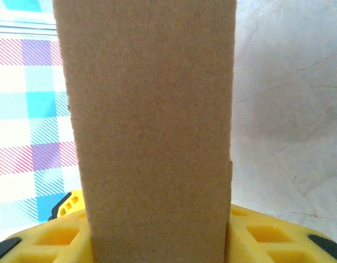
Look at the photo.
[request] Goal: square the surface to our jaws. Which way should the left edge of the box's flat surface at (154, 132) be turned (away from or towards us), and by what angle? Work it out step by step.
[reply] Normal (right, down, forward): [0.05, 0.26, -0.97]
Line between the fingertips: [1.00, -0.01, 0.03]
Result: Turn it 1° away from us
